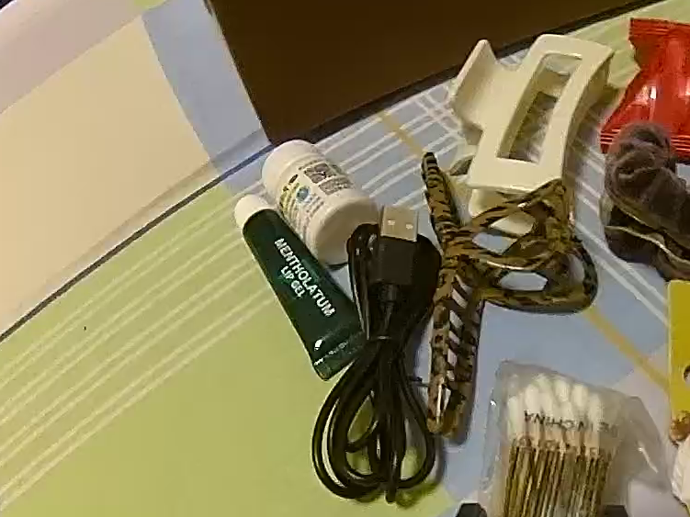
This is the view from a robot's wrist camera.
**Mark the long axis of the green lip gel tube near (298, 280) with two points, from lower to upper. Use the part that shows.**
(355, 362) and (243, 197)

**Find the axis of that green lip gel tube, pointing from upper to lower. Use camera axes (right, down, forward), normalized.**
x=0.50, y=0.65, z=-0.57

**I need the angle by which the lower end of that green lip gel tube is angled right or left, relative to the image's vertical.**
34 degrees right

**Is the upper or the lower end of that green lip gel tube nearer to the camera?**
the lower end

